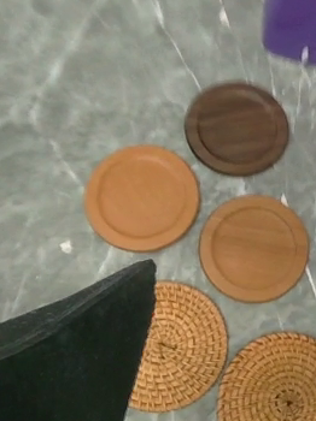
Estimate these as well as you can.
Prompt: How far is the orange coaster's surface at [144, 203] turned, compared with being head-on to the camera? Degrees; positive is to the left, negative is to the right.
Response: 8

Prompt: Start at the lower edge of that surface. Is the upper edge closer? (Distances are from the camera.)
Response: no

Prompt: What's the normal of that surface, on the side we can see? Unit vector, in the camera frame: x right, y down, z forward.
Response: [-0.10, -0.26, -0.96]

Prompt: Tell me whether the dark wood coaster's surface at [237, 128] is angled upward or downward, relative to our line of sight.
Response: up

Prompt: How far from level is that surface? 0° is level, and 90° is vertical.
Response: 0 degrees

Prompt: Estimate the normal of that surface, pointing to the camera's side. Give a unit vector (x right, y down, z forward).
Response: [-0.10, -0.28, -0.96]

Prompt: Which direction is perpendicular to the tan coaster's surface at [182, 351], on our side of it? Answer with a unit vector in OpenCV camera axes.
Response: [-0.09, -0.27, -0.96]

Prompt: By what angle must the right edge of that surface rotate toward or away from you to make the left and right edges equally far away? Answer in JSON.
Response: {"turn": "away", "degrees": 3}

